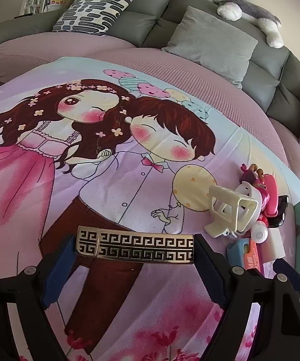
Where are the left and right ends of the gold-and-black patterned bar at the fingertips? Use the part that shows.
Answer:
(76, 239) and (194, 251)
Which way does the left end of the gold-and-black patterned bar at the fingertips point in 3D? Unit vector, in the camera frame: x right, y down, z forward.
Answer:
[-1.00, -0.09, -0.03]
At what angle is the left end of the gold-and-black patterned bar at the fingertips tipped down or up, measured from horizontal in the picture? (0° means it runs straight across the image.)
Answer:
up by 6°
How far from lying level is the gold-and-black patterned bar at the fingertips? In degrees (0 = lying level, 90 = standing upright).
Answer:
15°
